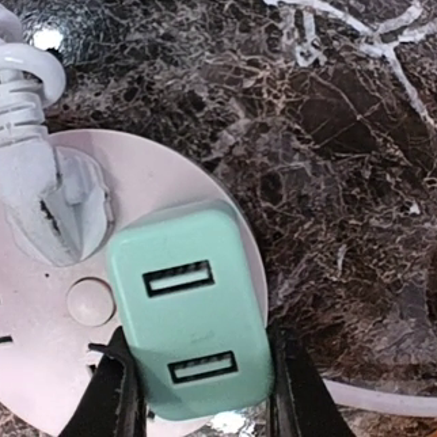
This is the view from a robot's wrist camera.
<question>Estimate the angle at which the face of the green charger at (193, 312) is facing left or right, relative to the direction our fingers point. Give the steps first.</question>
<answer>Normal (right, down, forward): x=0.00, y=0.06, z=-1.00
Fingers: x=0.00, y=-0.62, z=0.78
Result: 0°</answer>
